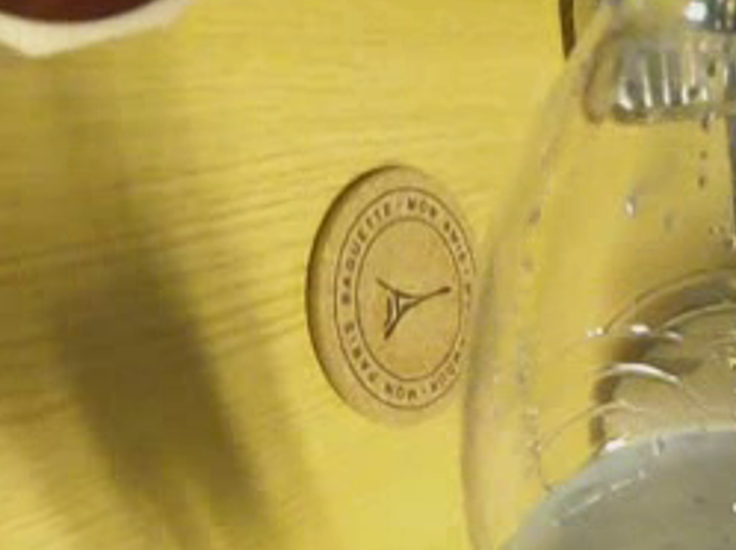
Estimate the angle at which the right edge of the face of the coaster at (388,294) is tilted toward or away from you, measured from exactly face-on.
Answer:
46 degrees away
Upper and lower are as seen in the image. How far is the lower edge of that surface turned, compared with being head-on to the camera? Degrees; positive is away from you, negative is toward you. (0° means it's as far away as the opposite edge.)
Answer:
-7
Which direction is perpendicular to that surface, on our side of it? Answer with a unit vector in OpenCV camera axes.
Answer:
(0.71, -0.09, -0.70)
